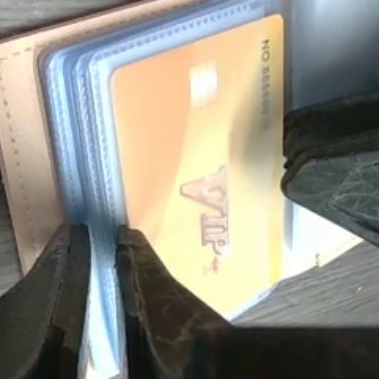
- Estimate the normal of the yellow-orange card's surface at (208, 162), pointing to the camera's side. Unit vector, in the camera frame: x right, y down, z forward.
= x=0.66, y=0.31, z=-0.68
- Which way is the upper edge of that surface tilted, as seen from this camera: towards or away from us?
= Towards
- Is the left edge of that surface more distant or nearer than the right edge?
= Nearer
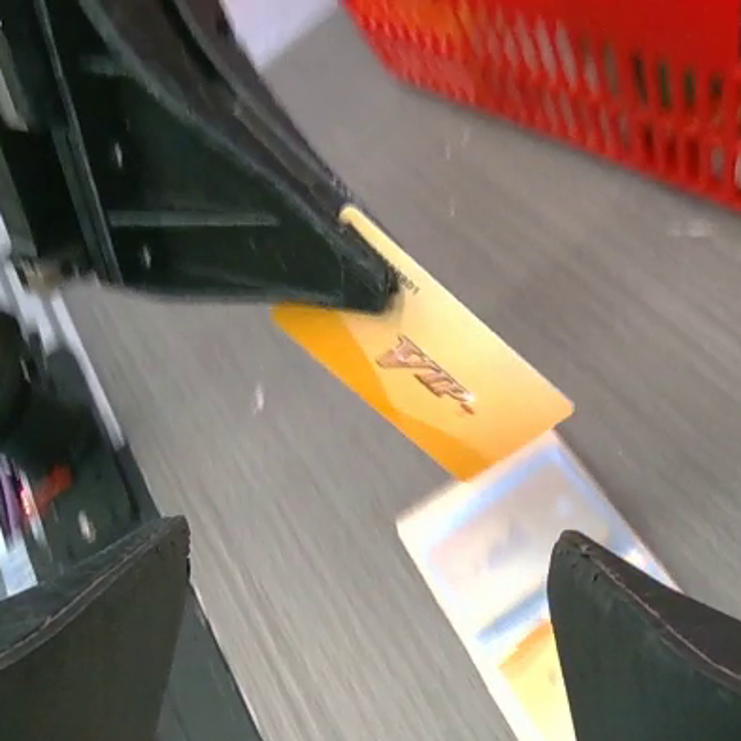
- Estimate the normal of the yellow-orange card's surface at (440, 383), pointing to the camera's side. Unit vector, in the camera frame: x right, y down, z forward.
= x=-0.43, y=0.48, z=-0.76
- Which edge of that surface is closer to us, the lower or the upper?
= Upper
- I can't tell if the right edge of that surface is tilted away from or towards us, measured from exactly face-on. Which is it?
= Towards
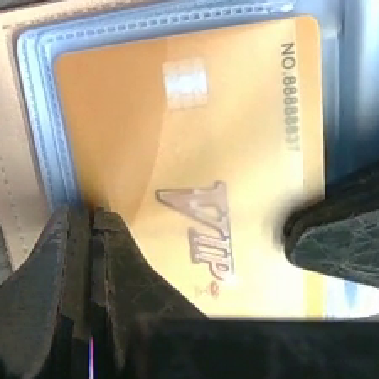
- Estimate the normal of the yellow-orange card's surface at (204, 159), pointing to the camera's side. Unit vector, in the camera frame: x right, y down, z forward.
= x=0.14, y=0.46, z=-0.88
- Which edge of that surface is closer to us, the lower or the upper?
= Upper
